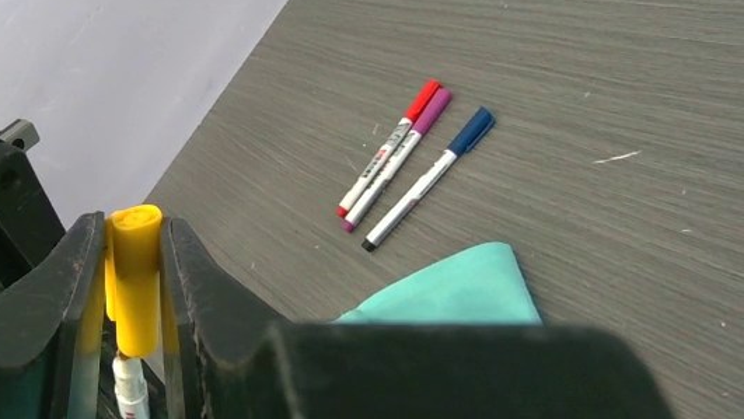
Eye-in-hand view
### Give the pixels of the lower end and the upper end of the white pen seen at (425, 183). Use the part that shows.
(364, 248) and (491, 113)

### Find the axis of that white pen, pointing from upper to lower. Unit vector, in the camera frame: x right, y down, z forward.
(-0.66, 0.75, -0.02)

